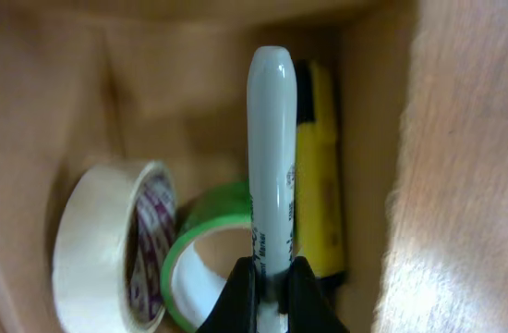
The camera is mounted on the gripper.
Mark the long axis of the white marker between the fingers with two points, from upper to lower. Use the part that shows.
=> (268,46) and (274,332)
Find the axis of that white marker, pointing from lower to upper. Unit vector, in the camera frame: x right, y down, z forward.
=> x=-0.04, y=-0.94, z=-0.35
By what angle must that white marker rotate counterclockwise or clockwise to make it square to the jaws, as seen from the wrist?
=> Turn it 1° clockwise
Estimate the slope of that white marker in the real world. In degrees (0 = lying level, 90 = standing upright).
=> 1°
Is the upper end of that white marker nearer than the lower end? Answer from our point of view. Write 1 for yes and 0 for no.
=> 1
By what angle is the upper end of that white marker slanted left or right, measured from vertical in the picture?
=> 1° left
